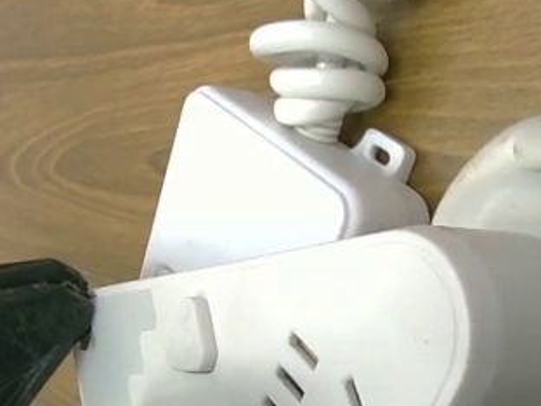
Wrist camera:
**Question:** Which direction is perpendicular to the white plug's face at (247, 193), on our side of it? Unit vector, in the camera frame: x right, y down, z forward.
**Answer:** (-0.78, -0.09, -0.62)

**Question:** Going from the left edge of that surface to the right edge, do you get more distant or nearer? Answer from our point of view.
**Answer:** Nearer

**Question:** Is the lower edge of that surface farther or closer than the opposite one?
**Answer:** Closer

